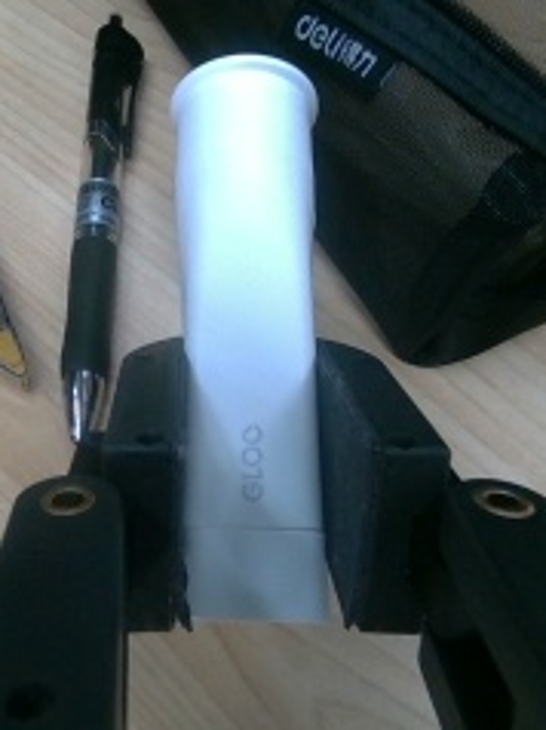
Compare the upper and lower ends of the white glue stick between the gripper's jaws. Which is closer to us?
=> the lower end
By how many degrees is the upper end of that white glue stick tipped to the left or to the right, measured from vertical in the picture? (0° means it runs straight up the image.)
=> to the left by 3 deg
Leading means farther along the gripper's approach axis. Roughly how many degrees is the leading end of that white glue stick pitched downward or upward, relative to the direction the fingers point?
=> upward by 58 deg
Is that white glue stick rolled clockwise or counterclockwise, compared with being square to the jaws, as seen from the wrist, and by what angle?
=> counterclockwise by 2 deg
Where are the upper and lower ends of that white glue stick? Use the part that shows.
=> <232, 56> and <260, 620>
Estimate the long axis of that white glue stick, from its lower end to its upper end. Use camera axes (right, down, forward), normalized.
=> [-0.06, -0.97, 0.24]
